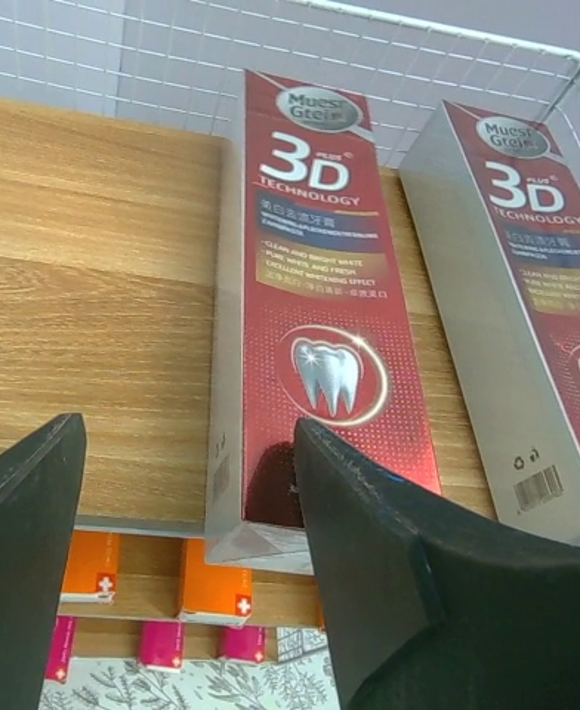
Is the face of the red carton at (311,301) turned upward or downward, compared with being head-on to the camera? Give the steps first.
Normal (right, down, forward): x=0.32, y=-0.55, z=-0.77
Result: upward

